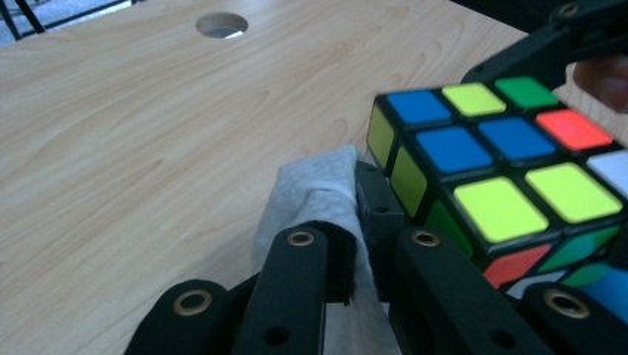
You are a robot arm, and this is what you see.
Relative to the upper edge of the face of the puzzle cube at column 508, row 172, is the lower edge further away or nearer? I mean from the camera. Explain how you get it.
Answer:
Normal (right, down, forward): x=-0.05, y=-0.66, z=-0.75
Result: Nearer.
